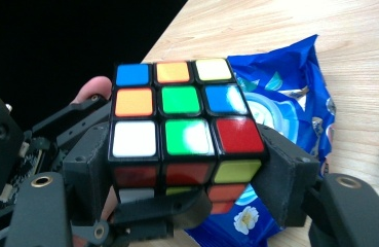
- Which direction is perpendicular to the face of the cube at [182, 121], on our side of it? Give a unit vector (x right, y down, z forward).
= (0.10, -0.60, -0.79)
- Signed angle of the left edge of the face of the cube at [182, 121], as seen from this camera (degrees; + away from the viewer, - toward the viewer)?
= -6
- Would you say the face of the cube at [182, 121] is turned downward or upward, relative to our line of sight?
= upward
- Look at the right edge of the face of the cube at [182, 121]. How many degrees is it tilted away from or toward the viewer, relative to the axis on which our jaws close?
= 0 degrees
